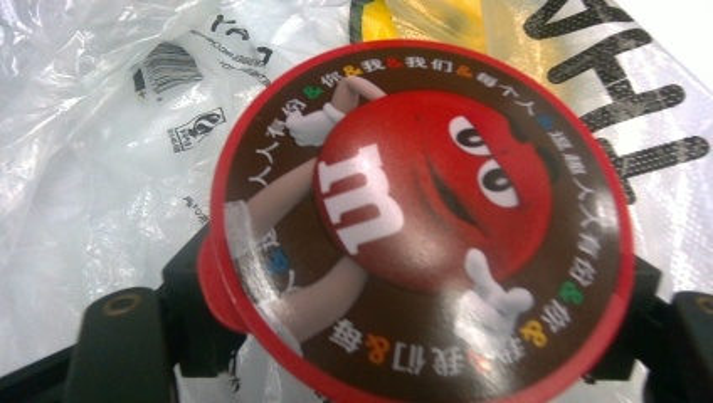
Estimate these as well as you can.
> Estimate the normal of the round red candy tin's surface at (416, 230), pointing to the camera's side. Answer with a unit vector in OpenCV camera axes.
(0.03, -0.42, -0.91)
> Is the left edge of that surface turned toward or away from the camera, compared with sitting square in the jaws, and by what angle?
toward by 1 deg
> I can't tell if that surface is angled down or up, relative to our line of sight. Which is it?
up
